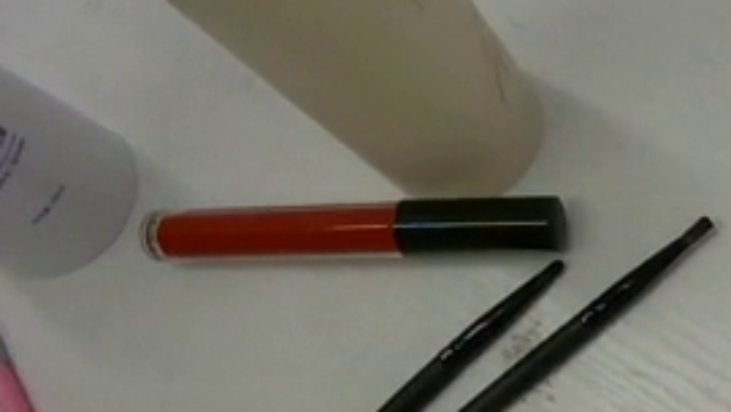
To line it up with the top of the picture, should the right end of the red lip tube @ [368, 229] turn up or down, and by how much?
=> Turn it down by 2 degrees.
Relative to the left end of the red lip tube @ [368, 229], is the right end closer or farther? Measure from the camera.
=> Closer.
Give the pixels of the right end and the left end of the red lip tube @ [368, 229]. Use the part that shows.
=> [566, 221] and [142, 239]
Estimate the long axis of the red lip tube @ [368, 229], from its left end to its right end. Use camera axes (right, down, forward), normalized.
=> (0.88, -0.05, -0.47)
